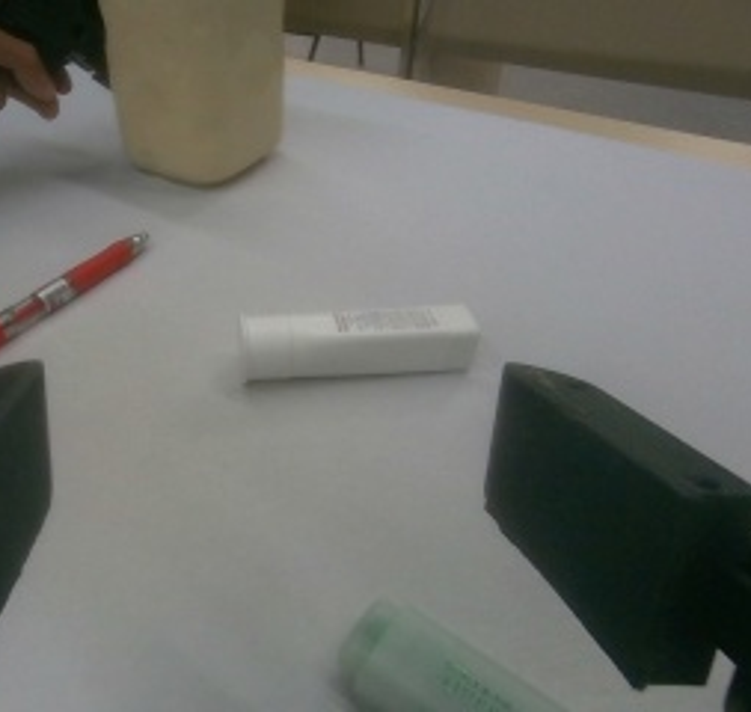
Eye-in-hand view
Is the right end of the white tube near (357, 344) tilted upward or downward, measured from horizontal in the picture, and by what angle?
3° up
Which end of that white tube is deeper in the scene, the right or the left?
right
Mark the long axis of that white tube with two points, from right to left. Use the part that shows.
(479, 337) and (243, 350)
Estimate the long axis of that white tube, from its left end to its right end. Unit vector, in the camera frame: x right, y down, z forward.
x=0.95, y=-0.05, z=0.30
